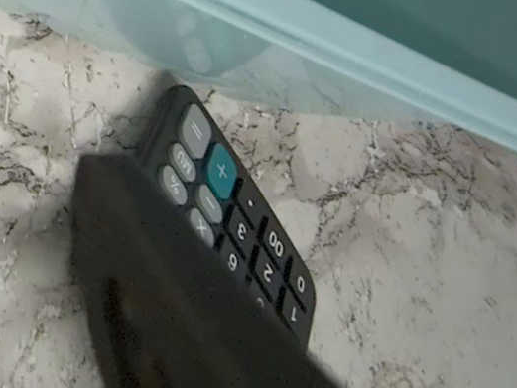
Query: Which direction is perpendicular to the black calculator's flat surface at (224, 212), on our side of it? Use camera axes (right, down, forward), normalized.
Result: (0.84, -0.11, -0.53)
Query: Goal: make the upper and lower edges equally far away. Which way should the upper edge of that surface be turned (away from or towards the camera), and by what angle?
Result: turn it towards the camera by 9 degrees
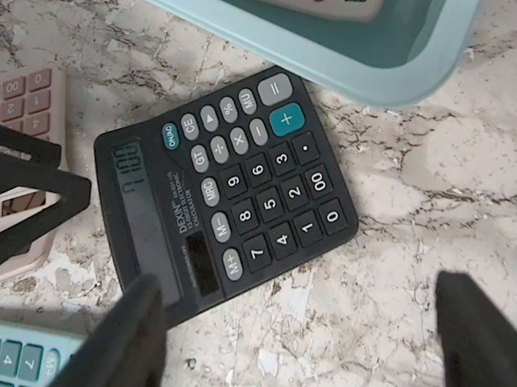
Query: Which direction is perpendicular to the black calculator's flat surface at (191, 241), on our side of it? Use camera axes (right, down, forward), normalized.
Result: (-0.13, -0.07, -0.99)
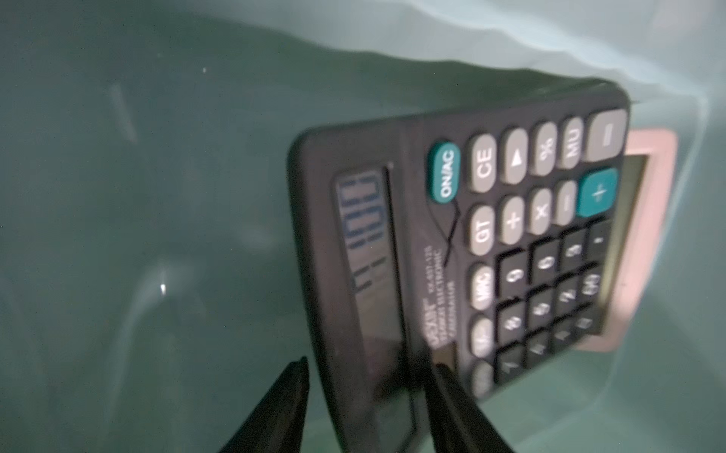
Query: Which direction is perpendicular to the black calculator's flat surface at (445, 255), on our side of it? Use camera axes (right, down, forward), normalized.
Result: (0.38, 0.12, -0.92)
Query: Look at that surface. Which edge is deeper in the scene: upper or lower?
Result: lower
